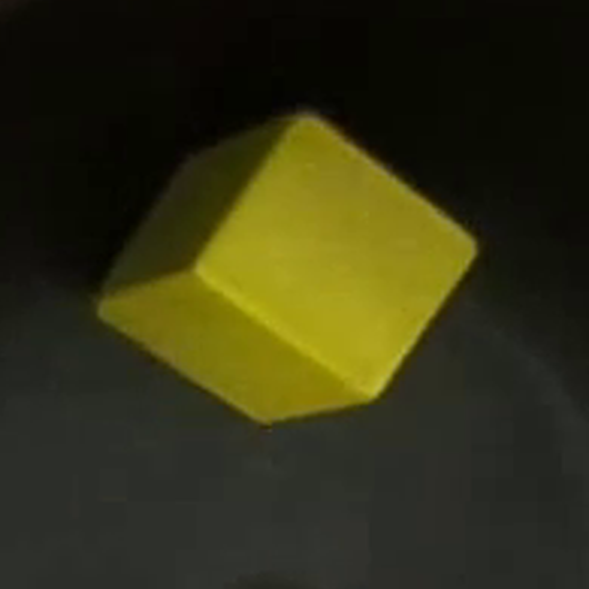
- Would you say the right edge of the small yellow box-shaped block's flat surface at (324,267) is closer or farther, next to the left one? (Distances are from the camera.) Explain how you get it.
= Normal (right, down, forward): (0.34, 0.10, -0.94)
Result: Farther
